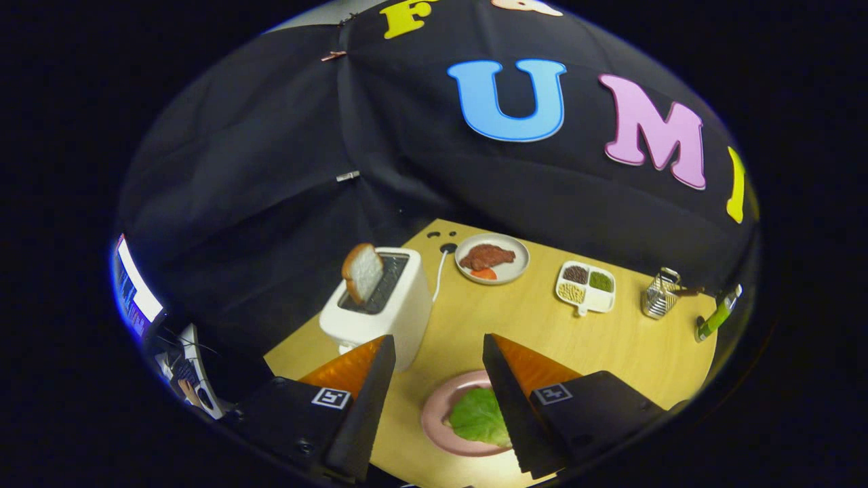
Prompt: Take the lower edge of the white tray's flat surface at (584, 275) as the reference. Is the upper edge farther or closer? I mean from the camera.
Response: Farther

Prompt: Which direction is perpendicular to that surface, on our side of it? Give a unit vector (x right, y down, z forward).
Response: x=-0.16, y=-0.79, z=-0.59

